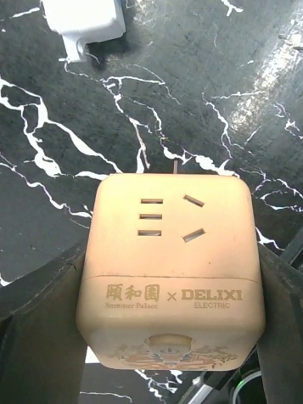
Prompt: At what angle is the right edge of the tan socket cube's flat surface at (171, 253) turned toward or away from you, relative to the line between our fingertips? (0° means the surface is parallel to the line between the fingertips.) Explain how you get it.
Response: Normal (right, down, forward): x=-0.05, y=-0.63, z=-0.78
Line between the fingertips: x=1.00, y=0.00, z=-0.07
Result: 0°

